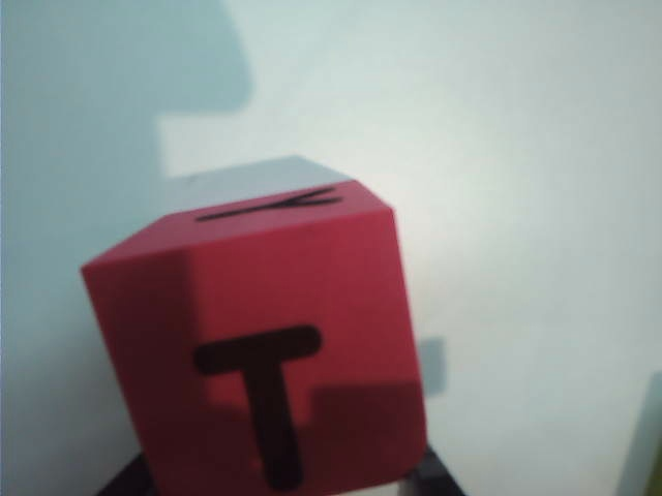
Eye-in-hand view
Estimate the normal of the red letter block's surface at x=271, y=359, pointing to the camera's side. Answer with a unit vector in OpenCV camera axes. (0.11, 0.26, -0.96)
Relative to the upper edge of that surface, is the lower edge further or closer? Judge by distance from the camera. Further
